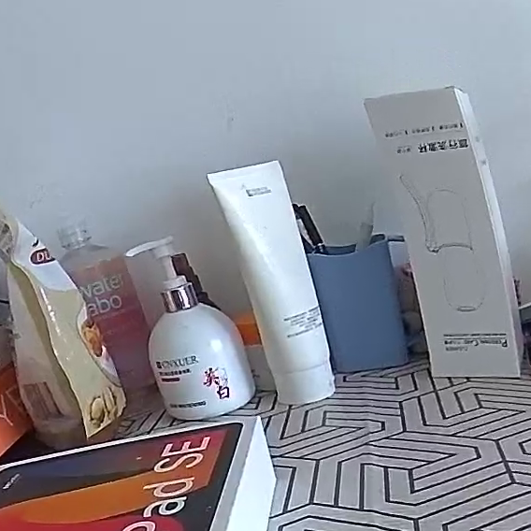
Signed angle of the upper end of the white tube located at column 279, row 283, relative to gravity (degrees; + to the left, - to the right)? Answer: -1
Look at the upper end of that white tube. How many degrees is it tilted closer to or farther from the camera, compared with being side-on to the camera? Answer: 5° closer
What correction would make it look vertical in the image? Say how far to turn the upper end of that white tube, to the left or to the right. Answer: turn it 15° right
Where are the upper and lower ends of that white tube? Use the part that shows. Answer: column 245, row 166 and column 307, row 403
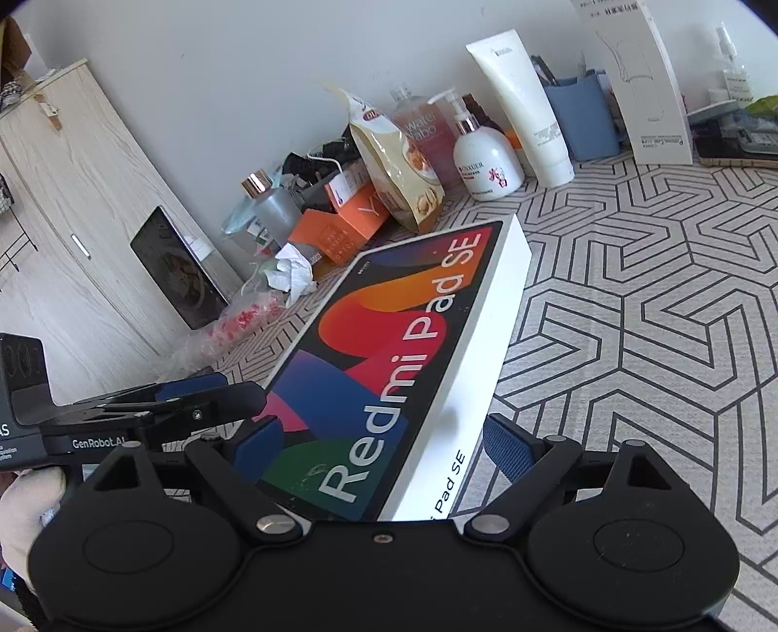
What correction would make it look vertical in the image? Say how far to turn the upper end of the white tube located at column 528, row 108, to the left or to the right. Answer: turn it 25° right
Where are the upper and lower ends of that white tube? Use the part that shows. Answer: column 489, row 35 and column 559, row 185
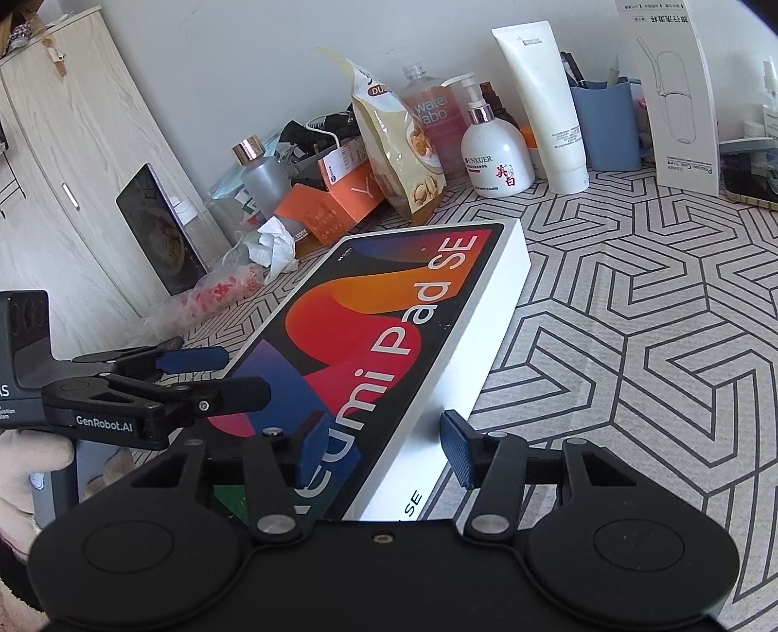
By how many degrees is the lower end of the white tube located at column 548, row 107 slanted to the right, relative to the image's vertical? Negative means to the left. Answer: 17
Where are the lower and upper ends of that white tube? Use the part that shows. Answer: column 571, row 194 and column 517, row 23
